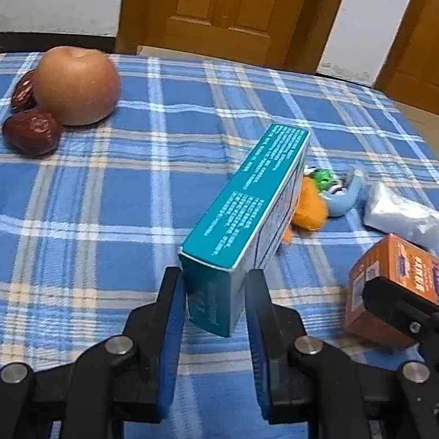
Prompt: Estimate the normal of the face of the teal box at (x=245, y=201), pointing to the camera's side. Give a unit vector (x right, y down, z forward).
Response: x=-0.02, y=-0.70, z=-0.72

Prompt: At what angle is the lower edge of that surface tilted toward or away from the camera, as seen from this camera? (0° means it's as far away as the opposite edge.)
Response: toward the camera by 47 degrees

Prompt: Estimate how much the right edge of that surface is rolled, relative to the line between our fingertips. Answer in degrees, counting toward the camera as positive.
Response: 2

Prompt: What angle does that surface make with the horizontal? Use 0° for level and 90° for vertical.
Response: 13 degrees

